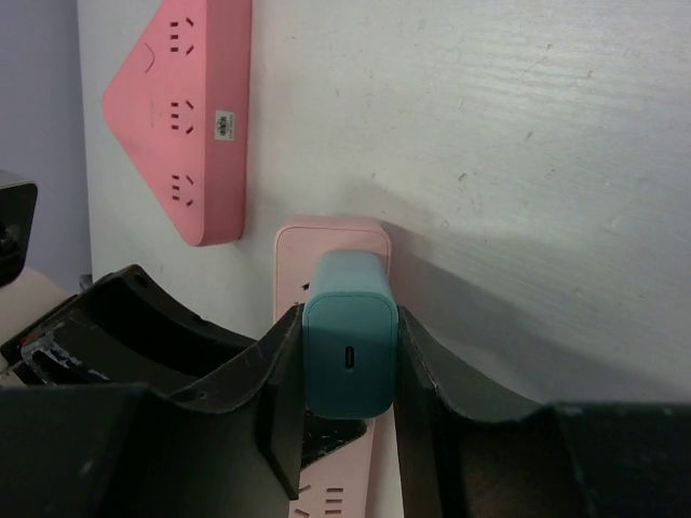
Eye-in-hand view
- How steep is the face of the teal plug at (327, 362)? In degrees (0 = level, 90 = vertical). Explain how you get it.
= Normal (right, down, forward): [-0.04, 0.21, -0.98]
Up: [-0.74, 0.13, -0.67]
Result: 45 deg
